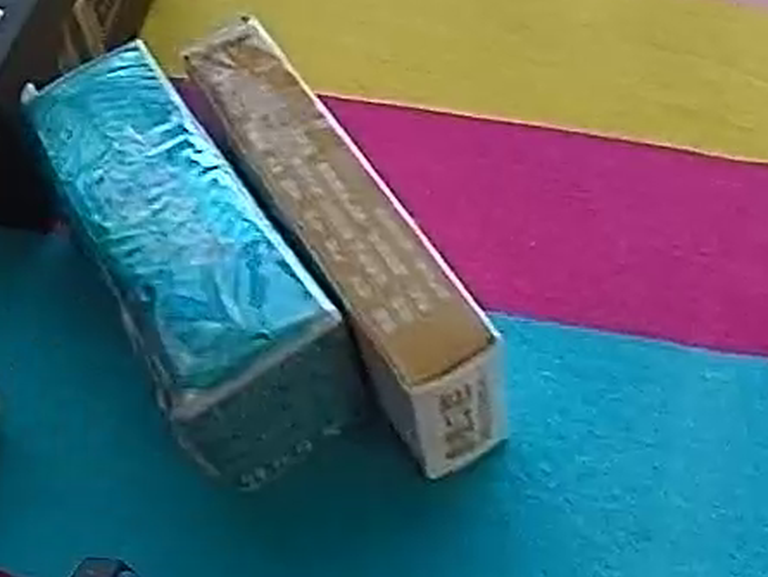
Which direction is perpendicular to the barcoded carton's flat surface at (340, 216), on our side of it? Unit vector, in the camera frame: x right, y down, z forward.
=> [-0.12, -0.52, -0.84]
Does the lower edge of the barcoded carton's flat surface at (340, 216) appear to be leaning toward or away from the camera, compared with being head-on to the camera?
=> toward
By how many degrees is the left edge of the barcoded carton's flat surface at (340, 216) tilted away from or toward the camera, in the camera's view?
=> 11 deg away
